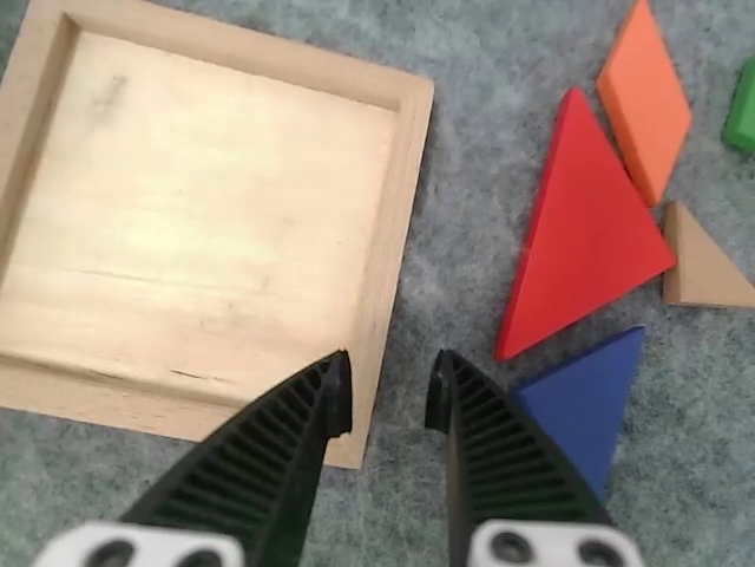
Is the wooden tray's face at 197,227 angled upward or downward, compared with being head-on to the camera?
Up.

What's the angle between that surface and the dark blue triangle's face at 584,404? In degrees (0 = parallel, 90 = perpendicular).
1 degree.

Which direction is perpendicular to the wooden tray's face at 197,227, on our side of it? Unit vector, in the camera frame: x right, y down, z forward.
x=0.14, y=-0.14, z=-0.98

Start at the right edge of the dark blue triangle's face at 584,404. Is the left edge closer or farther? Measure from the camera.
Closer.

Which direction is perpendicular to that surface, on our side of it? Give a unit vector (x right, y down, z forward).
x=0.13, y=-0.14, z=-0.98

